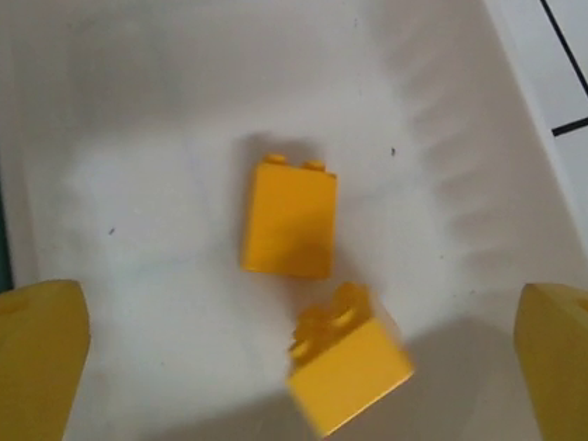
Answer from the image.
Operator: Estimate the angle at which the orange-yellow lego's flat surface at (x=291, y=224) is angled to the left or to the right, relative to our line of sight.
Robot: 15° right
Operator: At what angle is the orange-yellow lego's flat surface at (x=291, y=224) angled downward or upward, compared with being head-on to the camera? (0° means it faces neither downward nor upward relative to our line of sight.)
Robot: 5° up
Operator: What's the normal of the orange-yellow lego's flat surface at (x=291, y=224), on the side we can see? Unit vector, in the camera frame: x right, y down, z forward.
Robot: x=0.25, y=-0.09, z=-0.96
